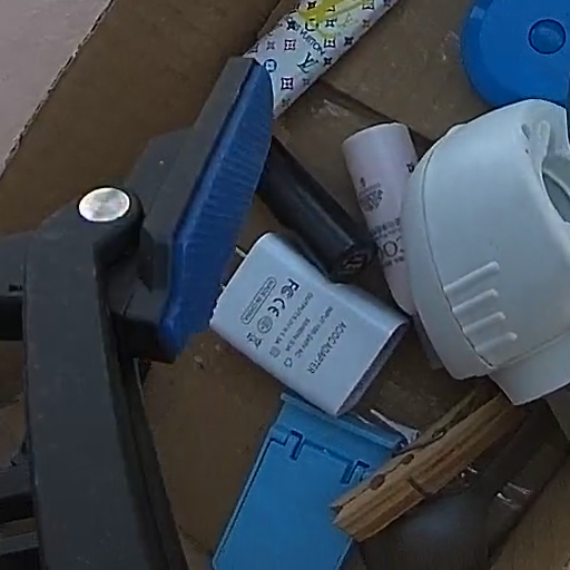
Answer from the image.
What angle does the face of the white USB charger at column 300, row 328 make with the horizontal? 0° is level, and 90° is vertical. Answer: 1°
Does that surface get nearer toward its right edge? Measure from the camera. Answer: yes
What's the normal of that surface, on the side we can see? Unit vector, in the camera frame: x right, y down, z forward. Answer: (-0.36, -0.01, -0.93)
